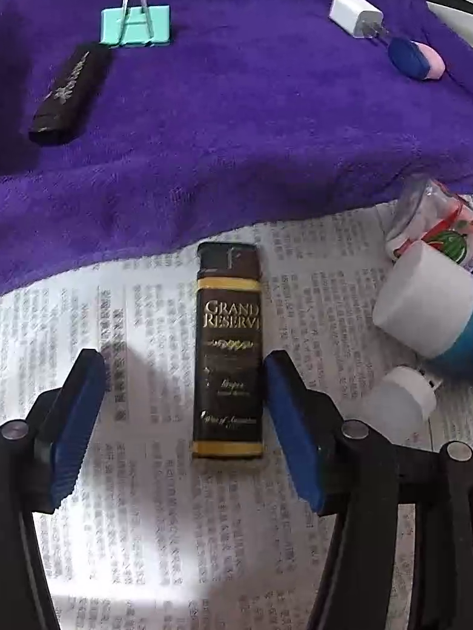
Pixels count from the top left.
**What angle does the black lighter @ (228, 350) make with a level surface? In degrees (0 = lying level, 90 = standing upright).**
2 degrees.

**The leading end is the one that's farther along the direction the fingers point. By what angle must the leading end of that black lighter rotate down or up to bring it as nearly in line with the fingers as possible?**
Turn it down by 49 degrees.

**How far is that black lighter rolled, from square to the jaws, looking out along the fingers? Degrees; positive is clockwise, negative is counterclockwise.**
2

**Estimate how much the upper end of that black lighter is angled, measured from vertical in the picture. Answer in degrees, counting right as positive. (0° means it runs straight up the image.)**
0

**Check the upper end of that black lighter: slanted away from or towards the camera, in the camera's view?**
Away.

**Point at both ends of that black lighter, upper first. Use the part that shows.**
(226, 240) and (227, 459)

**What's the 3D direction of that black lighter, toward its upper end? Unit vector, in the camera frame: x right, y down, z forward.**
(-0.02, -0.95, 0.31)

